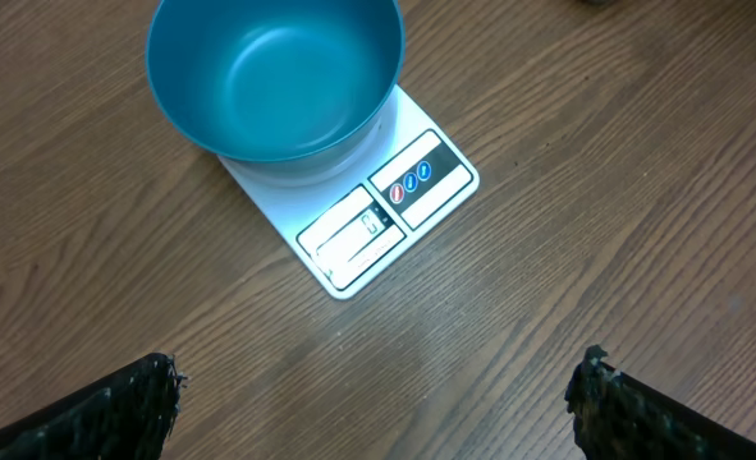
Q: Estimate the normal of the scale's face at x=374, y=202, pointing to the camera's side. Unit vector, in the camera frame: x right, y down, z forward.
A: x=0.05, y=-0.15, z=-0.99
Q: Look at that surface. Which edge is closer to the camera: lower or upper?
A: Lower.
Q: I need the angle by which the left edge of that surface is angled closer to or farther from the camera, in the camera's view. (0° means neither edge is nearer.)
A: Closer by 2 degrees.
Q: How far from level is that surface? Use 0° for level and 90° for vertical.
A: 6 degrees.
